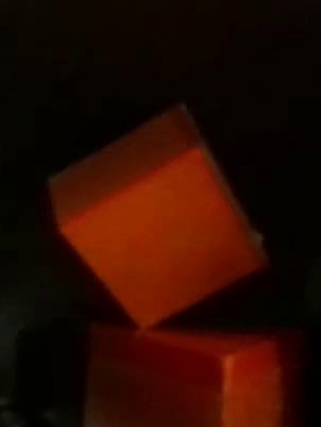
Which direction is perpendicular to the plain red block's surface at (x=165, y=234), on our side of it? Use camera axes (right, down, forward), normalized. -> (0.15, 0.51, -0.85)
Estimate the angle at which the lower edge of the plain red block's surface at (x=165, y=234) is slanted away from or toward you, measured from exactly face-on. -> away from me by 33 degrees
